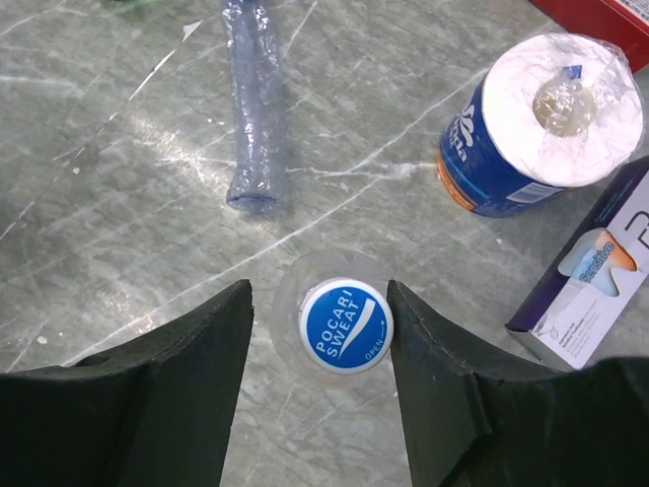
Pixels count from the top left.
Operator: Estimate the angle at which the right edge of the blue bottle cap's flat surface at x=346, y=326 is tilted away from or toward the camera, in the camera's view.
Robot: toward the camera by 13 degrees
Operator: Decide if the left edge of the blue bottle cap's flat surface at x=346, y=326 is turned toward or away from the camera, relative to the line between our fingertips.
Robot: away from the camera
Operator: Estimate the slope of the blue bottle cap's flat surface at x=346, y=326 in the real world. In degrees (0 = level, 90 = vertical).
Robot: 16 degrees
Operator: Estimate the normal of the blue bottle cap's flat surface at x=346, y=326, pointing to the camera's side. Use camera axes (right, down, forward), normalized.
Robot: [-0.27, -0.14, -0.95]
